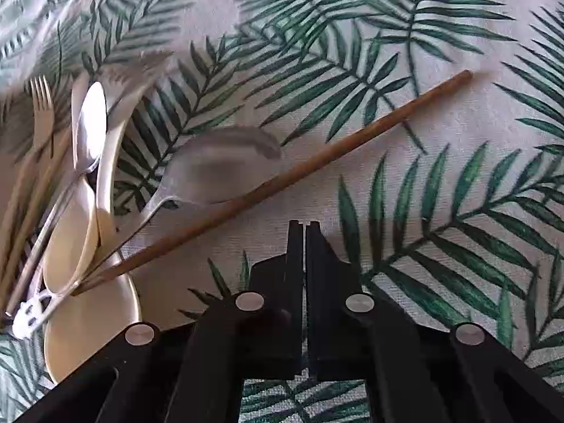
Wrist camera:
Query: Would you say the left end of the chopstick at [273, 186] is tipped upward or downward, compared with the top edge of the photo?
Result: Down
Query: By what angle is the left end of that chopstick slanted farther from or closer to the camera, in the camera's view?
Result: 4° farther
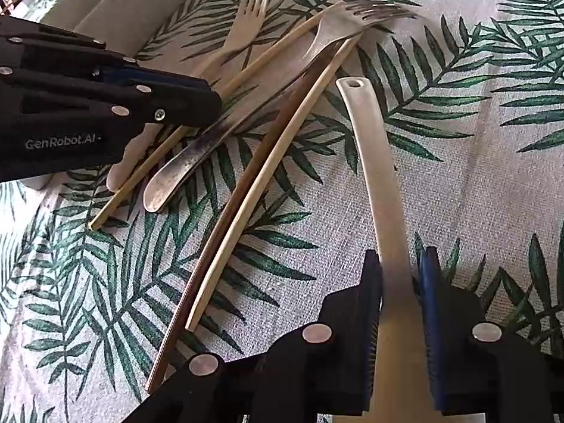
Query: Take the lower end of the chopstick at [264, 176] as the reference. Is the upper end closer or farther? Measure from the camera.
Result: Farther
